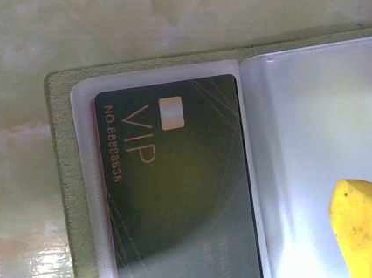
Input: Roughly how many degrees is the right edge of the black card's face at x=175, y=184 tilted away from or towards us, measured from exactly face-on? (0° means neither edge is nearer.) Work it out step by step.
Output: Normal (right, down, forward): x=0.40, y=0.12, z=-0.91
Result: 22° away
